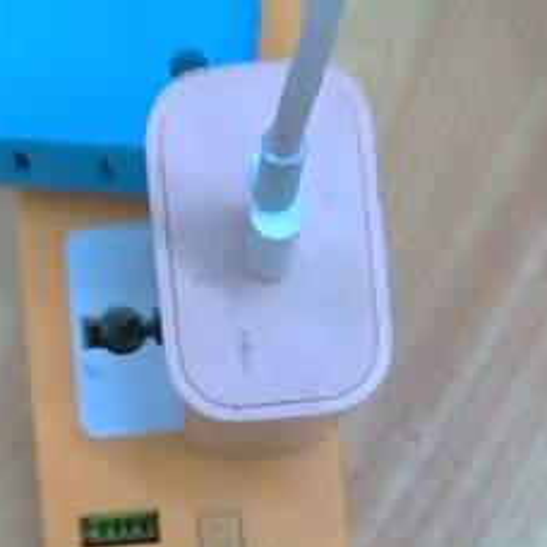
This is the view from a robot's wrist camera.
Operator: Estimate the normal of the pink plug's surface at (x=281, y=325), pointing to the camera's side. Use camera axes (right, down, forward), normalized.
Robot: x=0.07, y=-0.24, z=-0.97
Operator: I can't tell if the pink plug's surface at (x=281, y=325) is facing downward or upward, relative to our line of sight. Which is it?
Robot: upward
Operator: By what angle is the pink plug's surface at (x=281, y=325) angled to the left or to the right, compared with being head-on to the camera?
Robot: 5° to the right
